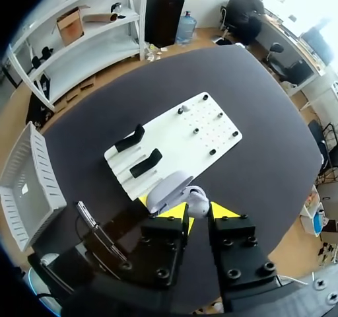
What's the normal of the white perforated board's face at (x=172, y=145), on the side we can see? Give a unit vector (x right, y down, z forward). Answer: x=0.05, y=-0.20, z=-0.98
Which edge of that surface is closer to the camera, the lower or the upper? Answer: The lower edge
